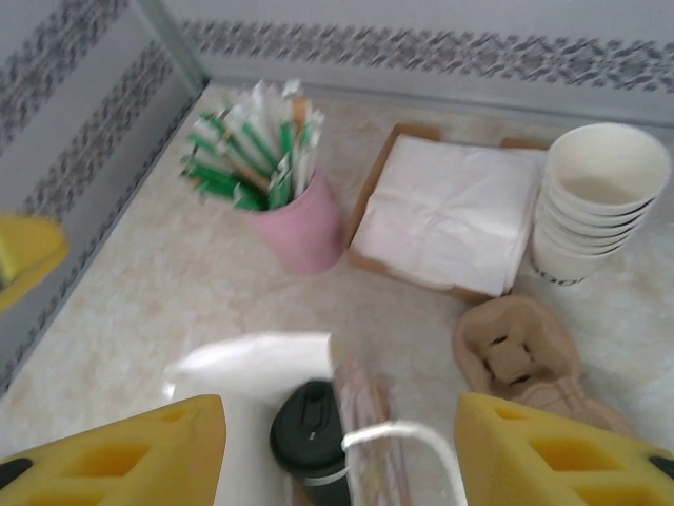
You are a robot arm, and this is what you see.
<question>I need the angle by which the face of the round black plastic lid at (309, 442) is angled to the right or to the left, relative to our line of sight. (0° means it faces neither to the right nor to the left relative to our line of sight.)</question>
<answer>25° to the left</answer>
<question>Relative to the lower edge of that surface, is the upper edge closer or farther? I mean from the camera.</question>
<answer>Farther</answer>
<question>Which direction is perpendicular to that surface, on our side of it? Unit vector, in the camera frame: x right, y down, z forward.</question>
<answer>[-0.35, -0.59, -0.72]</answer>
